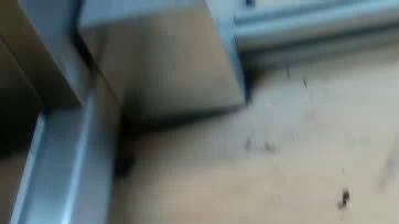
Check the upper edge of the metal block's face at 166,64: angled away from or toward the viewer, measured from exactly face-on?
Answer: Toward.
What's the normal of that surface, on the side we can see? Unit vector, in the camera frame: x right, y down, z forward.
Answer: [0.02, 0.64, -0.77]
